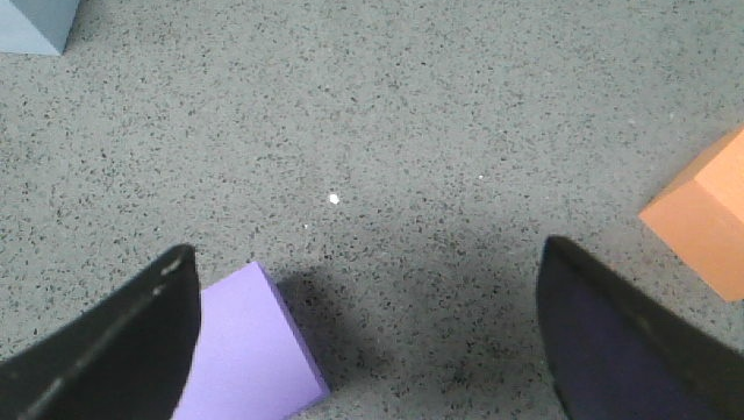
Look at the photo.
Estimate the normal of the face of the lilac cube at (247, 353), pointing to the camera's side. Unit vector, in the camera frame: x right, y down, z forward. x=0.02, y=-0.27, z=-0.96
